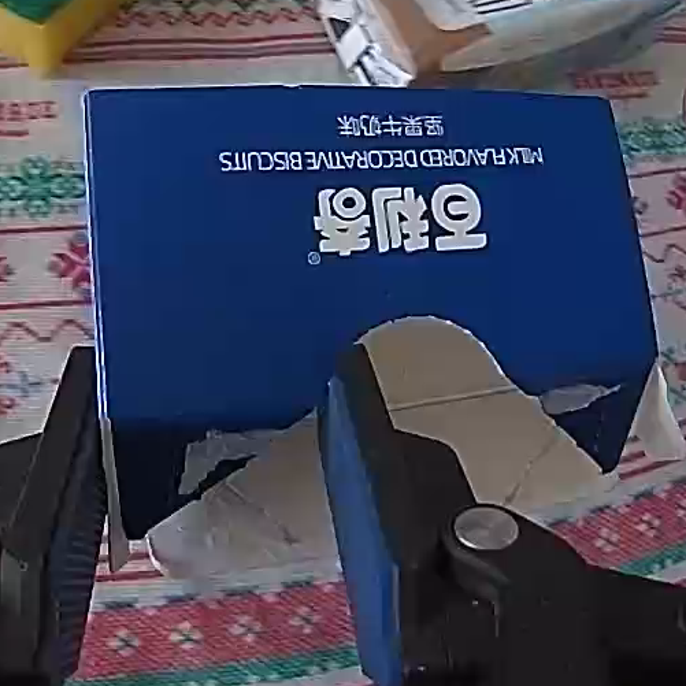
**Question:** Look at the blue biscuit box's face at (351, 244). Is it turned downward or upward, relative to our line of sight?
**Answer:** Up.

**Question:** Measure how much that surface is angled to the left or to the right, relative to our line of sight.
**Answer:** Right by 18°.

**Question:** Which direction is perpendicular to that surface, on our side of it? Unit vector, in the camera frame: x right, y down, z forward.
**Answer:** [0.30, -0.14, -0.94]

